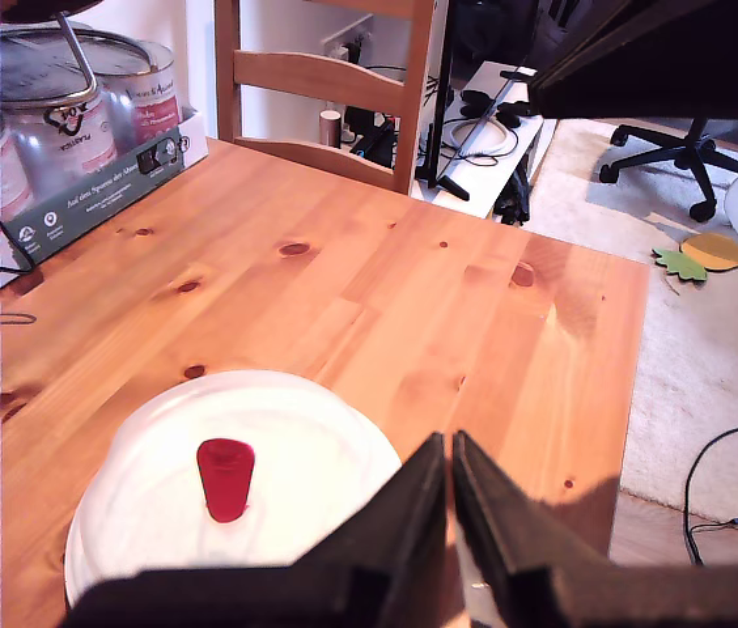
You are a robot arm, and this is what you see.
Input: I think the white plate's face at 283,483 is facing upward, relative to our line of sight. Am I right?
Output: Yes.
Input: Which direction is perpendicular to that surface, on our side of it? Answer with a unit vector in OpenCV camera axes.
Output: x=0.05, y=-0.71, z=-0.70
